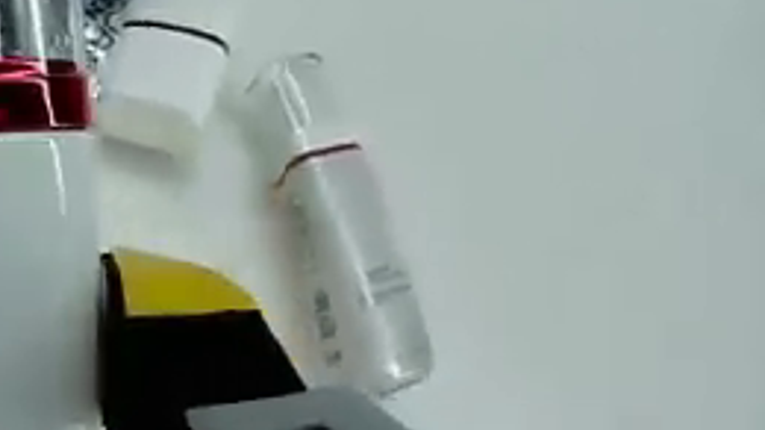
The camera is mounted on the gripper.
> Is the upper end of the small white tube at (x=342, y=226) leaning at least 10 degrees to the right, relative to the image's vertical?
no
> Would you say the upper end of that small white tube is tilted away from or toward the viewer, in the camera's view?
away
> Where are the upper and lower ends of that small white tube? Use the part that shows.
(x=278, y=61) and (x=390, y=392)
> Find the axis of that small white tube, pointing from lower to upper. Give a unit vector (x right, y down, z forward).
(-0.39, -0.89, 0.24)
